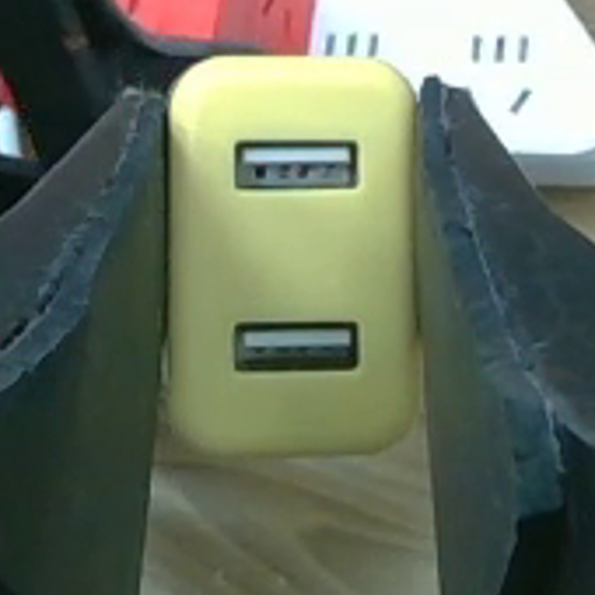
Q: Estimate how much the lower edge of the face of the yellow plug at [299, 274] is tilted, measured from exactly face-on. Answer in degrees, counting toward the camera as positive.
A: -5
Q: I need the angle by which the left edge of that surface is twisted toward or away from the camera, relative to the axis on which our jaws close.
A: Toward by 7 deg.
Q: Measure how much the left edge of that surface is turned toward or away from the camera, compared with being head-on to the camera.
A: Toward by 4 deg.
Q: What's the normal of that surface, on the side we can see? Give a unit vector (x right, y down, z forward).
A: [0.07, 0.11, -0.99]
